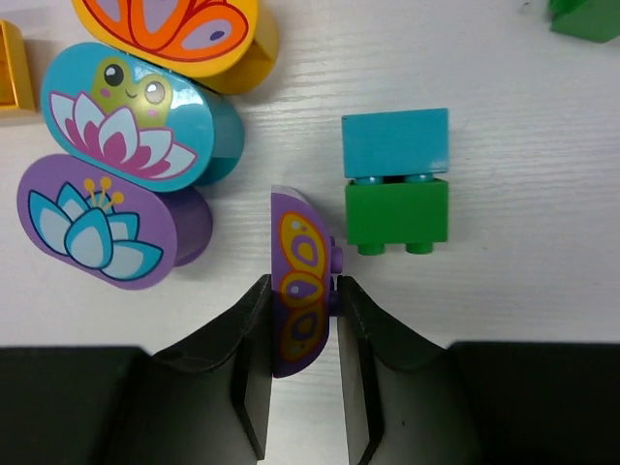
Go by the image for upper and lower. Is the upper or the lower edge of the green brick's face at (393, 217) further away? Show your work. Normal (right, down, forward): [-0.12, 0.18, -0.98]
Result: lower
